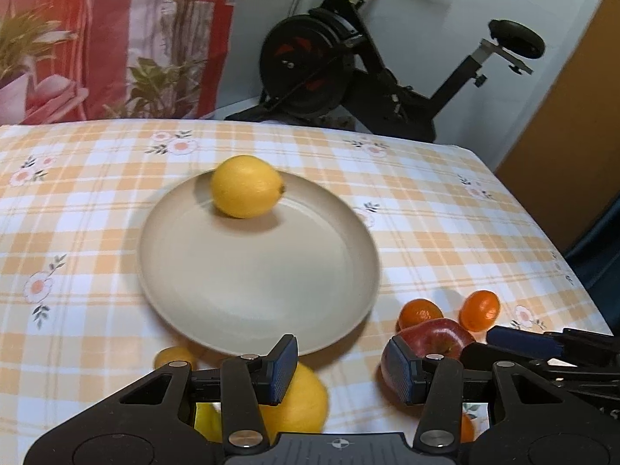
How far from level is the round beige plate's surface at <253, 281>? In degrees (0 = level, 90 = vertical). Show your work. Normal (right, down, forward): x=0.24, y=-0.67, z=-0.70
Up: x=0.23, y=-0.69, z=-0.68
Result: 2 deg
